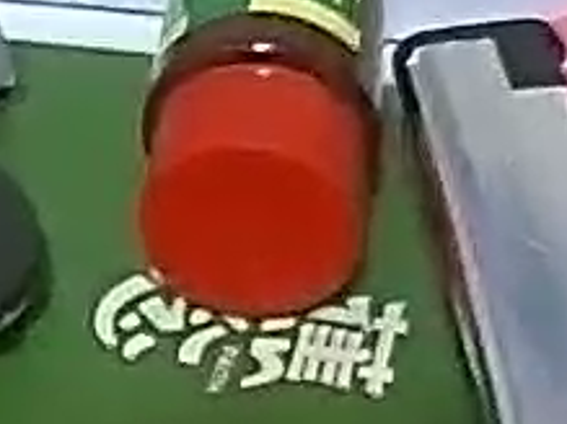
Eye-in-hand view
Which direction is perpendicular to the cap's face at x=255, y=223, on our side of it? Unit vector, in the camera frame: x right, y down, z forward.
[-0.08, 0.63, -0.77]
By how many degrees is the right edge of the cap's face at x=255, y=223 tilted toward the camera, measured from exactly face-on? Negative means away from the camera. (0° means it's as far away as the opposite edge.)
7
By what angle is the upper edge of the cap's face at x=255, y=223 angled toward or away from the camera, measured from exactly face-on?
40 degrees toward the camera
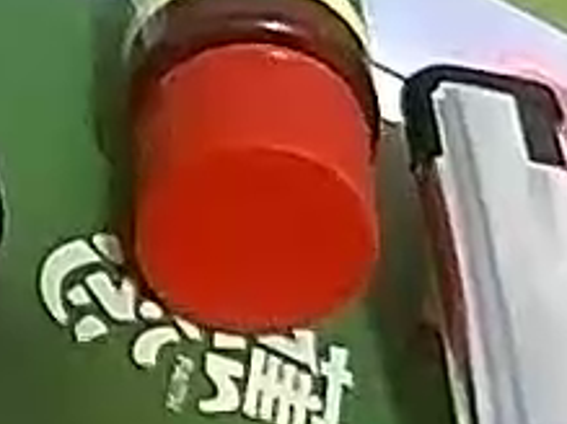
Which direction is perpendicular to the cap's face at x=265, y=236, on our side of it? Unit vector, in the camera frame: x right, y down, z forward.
[0.03, 0.65, -0.76]
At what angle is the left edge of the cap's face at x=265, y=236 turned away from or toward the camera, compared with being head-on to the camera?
2 degrees toward the camera
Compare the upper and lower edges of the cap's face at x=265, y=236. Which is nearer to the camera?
The upper edge
